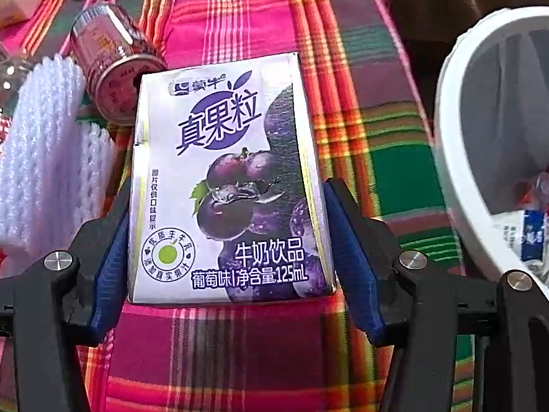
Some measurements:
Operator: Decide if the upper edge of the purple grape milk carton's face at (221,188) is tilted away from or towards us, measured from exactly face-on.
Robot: Away
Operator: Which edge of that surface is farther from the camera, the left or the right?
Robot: Left
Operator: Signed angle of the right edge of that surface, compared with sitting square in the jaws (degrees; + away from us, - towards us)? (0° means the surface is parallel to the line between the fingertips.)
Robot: -11
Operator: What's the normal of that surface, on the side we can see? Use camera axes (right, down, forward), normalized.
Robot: [-0.07, -0.27, -0.96]
